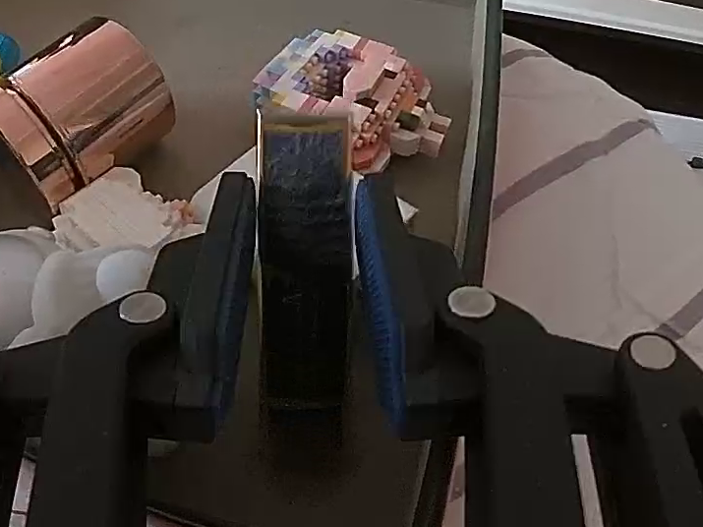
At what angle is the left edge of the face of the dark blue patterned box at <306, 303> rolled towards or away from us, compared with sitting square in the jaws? Towards by 2°.
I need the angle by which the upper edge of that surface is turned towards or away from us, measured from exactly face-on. Towards by 17°.
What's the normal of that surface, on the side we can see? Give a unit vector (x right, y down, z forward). x=0.13, y=0.23, z=-0.96
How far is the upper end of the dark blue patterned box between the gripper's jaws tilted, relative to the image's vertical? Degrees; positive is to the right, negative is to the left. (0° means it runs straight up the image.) -1
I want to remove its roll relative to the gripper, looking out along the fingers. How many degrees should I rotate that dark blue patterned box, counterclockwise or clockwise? Turn it CW by 2°.
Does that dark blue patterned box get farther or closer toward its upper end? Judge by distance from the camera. Closer.
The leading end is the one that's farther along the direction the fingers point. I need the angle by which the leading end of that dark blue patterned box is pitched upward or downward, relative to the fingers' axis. Up by 67°.
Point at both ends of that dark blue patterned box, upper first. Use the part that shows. <300, 107> and <308, 446>
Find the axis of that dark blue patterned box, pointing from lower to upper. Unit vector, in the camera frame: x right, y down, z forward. x=-0.02, y=-0.97, z=-0.22
